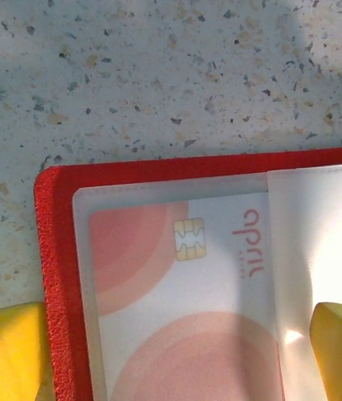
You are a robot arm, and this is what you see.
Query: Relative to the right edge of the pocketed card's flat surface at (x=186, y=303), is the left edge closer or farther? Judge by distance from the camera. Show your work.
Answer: Normal (right, down, forward): (0.21, 0.01, -0.98)
Result: Closer
